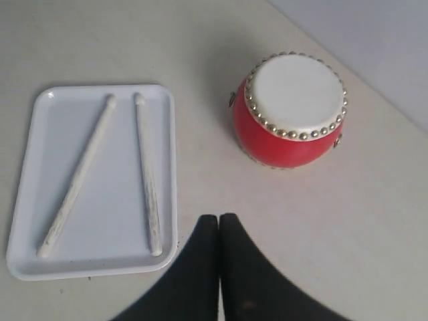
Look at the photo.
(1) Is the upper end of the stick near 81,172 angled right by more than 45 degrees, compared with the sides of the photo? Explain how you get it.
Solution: Ends: upper 114,96; lower 44,258
Result: No.
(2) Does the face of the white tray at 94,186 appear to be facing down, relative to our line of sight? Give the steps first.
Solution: Normal (right, down, forward): (0.06, -0.39, -0.92)
Result: No.
